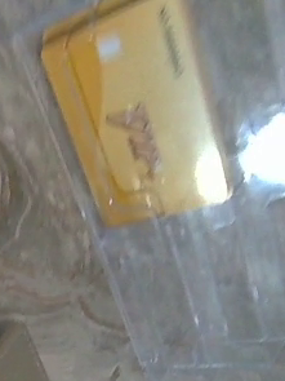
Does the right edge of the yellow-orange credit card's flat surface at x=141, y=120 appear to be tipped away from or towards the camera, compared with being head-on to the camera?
towards the camera

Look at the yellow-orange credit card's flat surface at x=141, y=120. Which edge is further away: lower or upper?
the lower edge

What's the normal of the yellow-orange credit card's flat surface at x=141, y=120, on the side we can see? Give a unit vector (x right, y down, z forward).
(-0.14, 0.41, -0.90)

